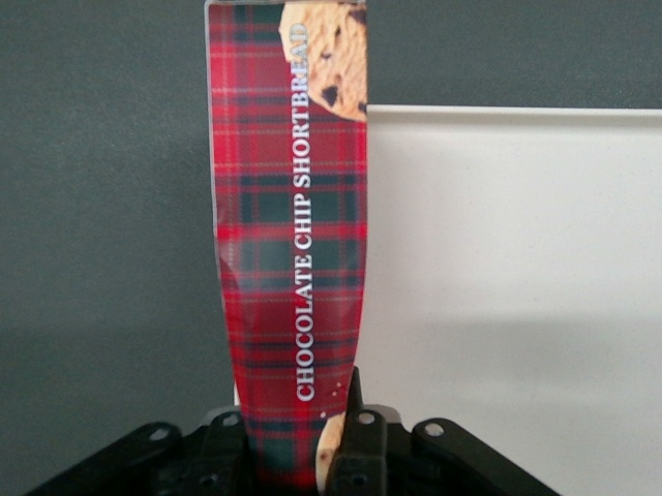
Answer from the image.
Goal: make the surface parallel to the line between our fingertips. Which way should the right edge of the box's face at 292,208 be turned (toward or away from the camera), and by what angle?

turn it 1° toward the camera

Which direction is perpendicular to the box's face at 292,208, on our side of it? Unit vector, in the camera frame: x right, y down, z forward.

[0.02, 0.14, -0.99]

